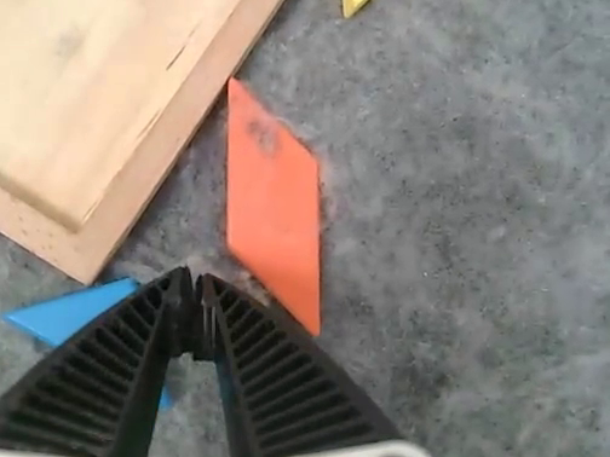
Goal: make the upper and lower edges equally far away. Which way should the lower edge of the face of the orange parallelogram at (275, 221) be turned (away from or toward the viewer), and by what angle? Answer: turn it 1° away from the viewer
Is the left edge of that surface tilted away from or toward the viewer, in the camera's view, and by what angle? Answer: 5° toward
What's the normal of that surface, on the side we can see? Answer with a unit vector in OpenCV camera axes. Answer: [0.14, -0.01, -0.99]
